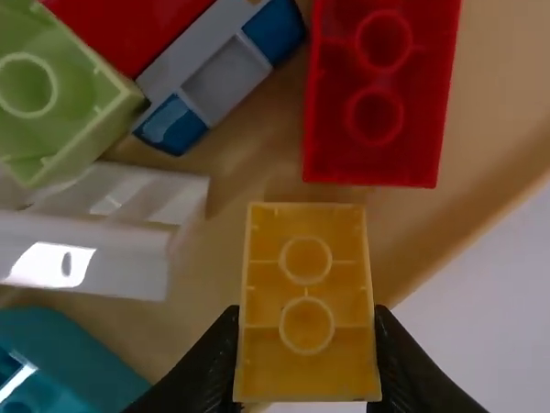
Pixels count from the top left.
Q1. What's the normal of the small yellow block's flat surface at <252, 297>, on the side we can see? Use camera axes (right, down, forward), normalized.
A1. x=-0.06, y=-0.46, z=-0.89

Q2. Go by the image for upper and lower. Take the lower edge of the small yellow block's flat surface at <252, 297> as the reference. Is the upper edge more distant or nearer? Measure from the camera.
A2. more distant

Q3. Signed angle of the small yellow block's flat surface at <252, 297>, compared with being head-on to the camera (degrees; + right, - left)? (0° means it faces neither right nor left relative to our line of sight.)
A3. -7

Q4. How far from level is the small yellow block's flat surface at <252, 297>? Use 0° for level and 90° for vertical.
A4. 41 degrees

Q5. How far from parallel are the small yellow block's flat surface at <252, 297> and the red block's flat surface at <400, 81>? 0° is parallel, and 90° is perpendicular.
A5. 39 degrees

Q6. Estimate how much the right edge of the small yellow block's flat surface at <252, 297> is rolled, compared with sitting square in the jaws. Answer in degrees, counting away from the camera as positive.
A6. 0

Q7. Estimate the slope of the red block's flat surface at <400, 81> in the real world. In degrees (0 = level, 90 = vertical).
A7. 4 degrees

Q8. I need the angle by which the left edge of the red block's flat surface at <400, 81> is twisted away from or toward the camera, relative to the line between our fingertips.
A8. 2 degrees toward

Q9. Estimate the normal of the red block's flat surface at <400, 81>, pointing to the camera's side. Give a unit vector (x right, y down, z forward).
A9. x=-0.04, y=0.21, z=-0.98

